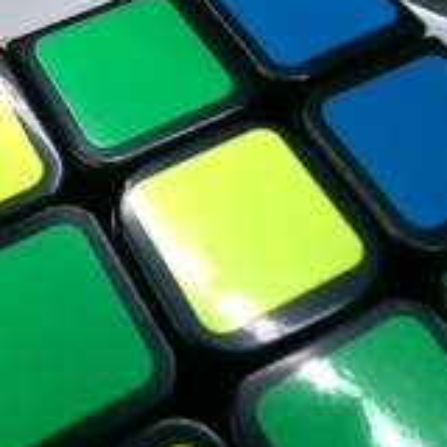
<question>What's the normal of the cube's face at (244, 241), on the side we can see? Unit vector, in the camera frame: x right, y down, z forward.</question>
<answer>(0.11, -0.44, -0.89)</answer>
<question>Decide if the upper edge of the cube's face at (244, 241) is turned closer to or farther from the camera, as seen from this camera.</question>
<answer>farther from the camera</answer>
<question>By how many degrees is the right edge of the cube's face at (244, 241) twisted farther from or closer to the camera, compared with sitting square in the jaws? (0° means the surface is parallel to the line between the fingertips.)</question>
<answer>closer to the camera by 1°</answer>
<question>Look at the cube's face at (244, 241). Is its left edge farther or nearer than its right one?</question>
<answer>nearer</answer>
